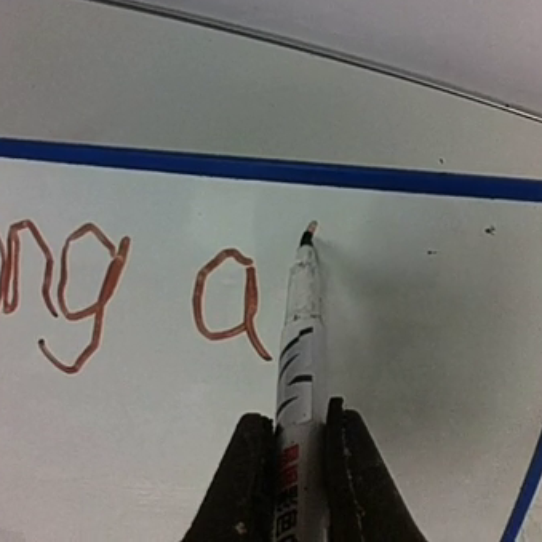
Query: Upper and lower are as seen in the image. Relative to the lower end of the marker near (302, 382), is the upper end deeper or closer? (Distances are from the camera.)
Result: Deeper.
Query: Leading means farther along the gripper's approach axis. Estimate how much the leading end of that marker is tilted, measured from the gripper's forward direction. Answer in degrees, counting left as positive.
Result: -2
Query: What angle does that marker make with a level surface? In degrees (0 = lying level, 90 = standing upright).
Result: 22 degrees.
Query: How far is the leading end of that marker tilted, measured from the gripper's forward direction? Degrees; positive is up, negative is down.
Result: -6
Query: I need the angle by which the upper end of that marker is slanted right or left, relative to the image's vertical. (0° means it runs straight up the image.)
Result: 2 degrees right.
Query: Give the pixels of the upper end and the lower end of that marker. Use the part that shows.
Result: (306, 222) and (296, 541)
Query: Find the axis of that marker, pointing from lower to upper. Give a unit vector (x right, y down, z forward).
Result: (0.07, -0.52, 0.85)
